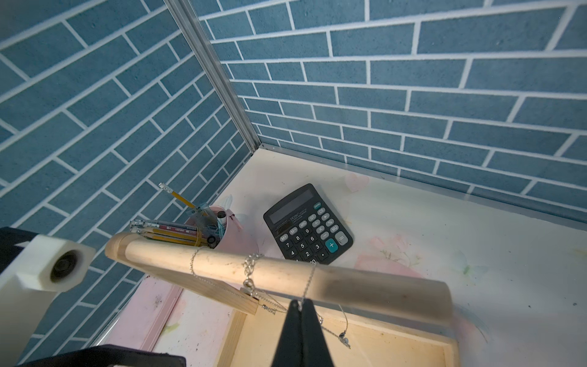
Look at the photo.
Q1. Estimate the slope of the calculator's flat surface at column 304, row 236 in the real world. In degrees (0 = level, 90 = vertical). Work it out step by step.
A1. Normal (right, down, forward): (-0.20, -0.52, -0.83)
Up: (-0.27, -0.62, -0.74)
Result: 9 deg

